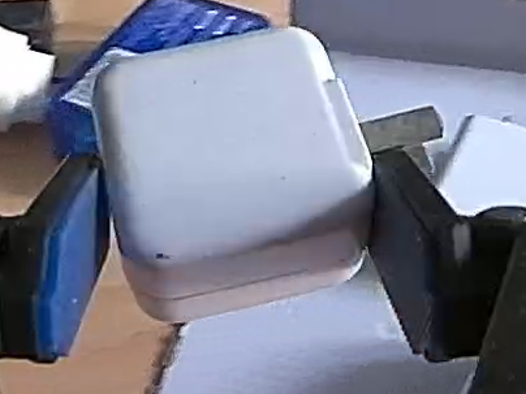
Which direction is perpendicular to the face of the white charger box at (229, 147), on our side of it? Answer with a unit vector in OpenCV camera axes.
x=-0.05, y=-0.48, z=-0.87
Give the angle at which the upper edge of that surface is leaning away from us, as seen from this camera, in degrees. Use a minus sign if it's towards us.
32
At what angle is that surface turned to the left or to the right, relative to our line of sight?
5 degrees to the left
